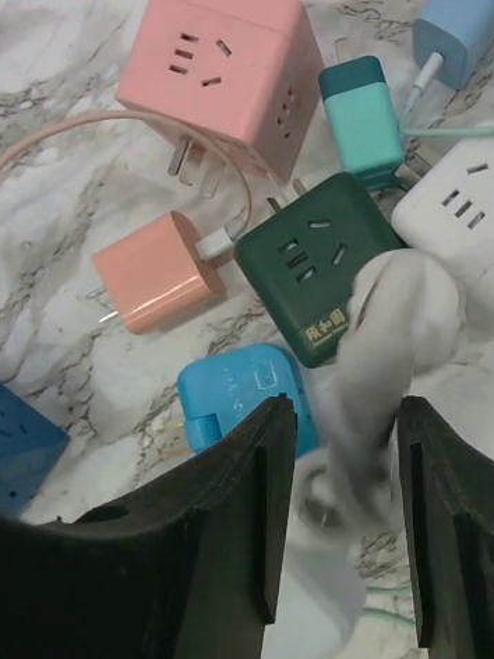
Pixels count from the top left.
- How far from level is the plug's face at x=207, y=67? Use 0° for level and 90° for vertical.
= 1°
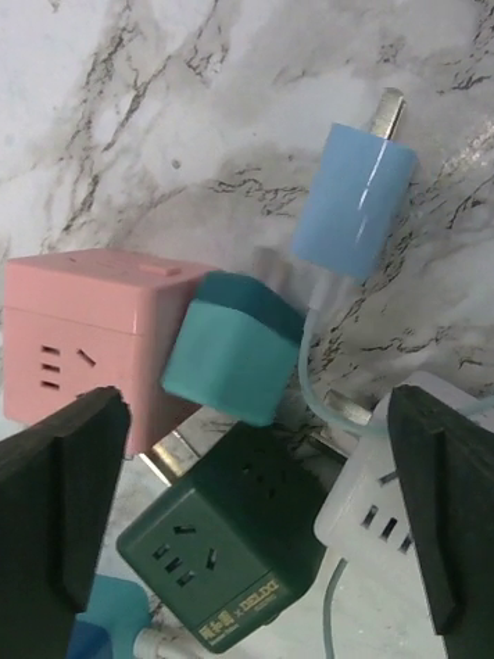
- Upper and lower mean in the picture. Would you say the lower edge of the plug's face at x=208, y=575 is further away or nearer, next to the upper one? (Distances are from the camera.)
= Further away
